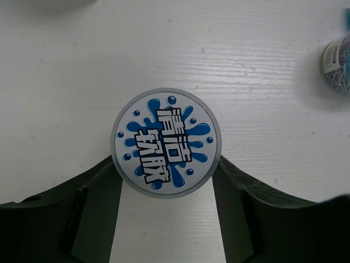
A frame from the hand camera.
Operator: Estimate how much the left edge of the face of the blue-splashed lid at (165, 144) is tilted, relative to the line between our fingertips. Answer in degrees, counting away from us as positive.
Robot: -3
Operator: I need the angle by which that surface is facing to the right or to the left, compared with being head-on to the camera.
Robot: 0 deg
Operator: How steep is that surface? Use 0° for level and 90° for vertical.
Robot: 2 deg
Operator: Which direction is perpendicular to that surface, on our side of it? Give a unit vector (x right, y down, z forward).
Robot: (0.04, -0.02, -1.00)
